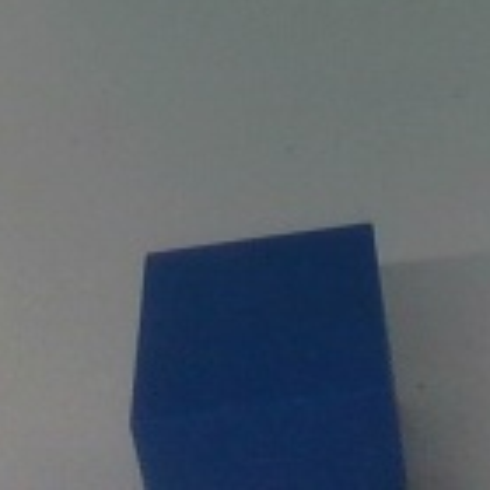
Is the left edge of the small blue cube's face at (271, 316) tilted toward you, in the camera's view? no
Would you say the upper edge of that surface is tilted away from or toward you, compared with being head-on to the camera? away from me
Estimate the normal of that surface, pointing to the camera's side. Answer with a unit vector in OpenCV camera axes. [-0.15, -0.75, -0.64]
